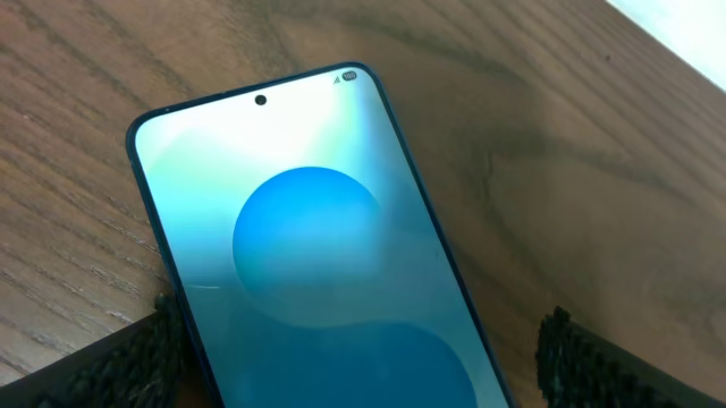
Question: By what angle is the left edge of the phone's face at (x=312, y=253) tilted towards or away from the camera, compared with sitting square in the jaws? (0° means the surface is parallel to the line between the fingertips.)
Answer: 13° towards

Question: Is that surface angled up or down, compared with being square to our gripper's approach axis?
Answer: Up

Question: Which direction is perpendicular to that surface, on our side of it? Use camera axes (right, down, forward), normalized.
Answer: (0.23, -0.19, -0.95)

